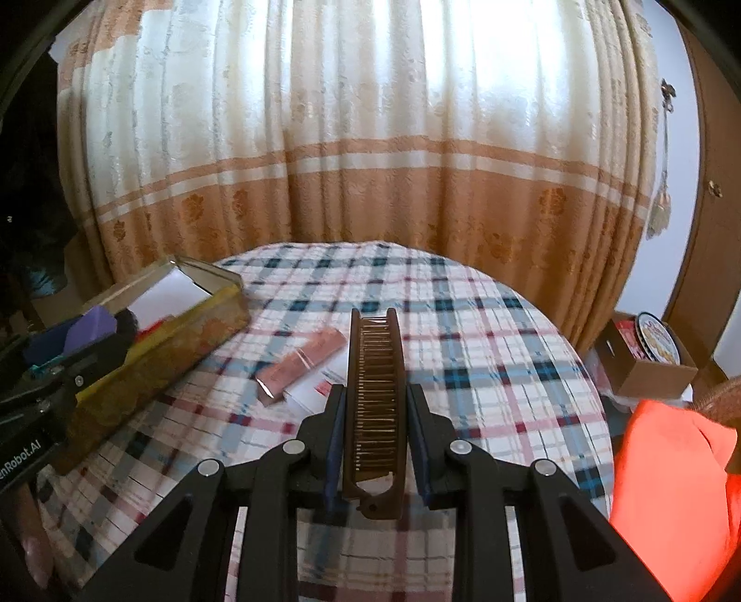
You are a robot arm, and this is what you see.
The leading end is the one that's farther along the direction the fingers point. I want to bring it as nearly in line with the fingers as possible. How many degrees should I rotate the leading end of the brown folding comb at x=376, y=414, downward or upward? Turn it down by 32°
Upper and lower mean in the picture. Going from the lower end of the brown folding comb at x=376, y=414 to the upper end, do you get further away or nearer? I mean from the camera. Further away
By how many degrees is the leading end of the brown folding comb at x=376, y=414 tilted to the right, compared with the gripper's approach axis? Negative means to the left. 1
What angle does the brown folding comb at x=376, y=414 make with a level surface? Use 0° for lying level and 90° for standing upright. 12°
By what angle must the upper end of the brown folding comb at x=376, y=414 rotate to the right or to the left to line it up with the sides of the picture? Turn it left by 1°
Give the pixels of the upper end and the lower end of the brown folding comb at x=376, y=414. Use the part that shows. x=377, y=308 and x=375, y=519
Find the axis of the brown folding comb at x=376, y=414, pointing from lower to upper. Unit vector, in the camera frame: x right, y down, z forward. (0.02, -0.69, 0.73)
